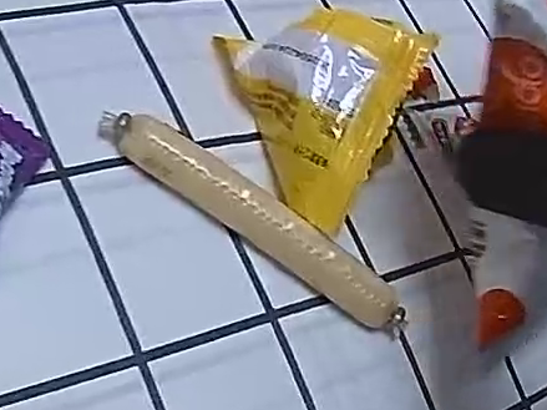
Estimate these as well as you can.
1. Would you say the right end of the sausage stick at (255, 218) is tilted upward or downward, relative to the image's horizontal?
down
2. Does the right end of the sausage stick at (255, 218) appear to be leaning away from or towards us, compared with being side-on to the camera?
away
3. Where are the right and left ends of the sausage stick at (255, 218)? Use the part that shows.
(403, 326) and (103, 115)
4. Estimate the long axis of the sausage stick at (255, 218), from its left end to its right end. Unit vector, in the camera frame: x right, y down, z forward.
x=0.81, y=0.56, z=0.20
